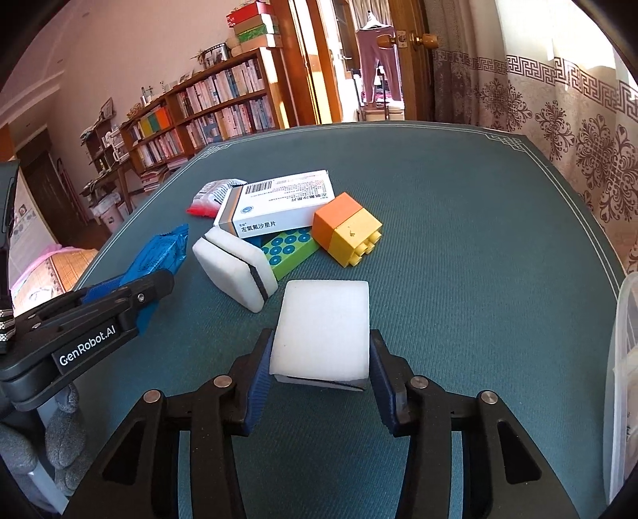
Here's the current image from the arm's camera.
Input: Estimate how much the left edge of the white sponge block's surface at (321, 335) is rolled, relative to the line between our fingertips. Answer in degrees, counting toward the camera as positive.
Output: -10
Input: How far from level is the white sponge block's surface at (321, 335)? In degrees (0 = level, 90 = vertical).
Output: 2°
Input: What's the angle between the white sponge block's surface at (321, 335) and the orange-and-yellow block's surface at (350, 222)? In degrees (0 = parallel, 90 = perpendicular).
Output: 23°
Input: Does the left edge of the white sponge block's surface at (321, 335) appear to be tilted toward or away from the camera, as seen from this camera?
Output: away from the camera
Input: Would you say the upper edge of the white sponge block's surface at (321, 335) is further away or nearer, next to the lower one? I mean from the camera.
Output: further away
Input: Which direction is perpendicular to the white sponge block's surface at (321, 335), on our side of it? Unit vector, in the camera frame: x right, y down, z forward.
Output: [-0.17, -0.67, -0.72]
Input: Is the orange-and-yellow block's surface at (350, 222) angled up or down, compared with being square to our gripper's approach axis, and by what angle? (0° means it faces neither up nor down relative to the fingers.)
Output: up by 38°
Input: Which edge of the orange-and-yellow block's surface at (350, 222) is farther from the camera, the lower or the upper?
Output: the upper edge
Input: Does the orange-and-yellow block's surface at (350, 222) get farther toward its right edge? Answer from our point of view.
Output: yes
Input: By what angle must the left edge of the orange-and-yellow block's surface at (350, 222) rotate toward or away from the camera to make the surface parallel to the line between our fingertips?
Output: turn it away from the camera by 6°
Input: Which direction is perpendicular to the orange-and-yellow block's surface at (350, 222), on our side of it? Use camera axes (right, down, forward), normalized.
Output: [0.10, -0.43, -0.89]
